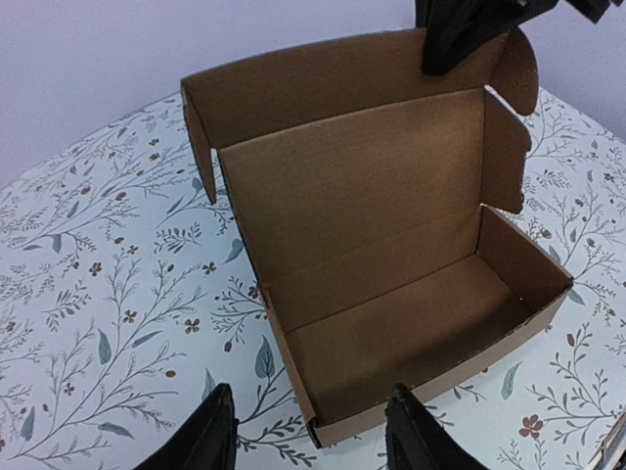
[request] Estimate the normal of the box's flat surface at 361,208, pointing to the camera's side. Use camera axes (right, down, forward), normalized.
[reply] [0.30, 0.52, -0.80]
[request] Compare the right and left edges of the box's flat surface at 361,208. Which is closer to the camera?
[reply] Left.
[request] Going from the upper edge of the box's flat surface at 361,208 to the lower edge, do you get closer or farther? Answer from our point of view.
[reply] Farther.
